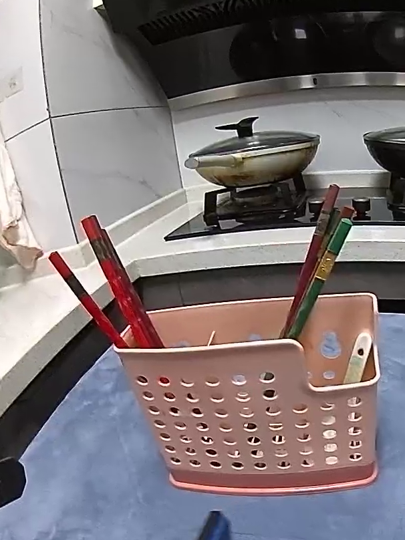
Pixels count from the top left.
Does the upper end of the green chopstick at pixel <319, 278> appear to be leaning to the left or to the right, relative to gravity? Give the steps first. Ends: upper <348, 218>; lower <292, 338>
Axis, lower to upper (right, down, forward): [0.25, -0.89, -0.39]
Up: [-0.22, -0.92, -0.32]
Result: To the right
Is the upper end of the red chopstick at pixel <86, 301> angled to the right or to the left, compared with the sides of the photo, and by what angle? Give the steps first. Ends: upper <51, 252>; lower <124, 349>
Result: 37 deg to the left
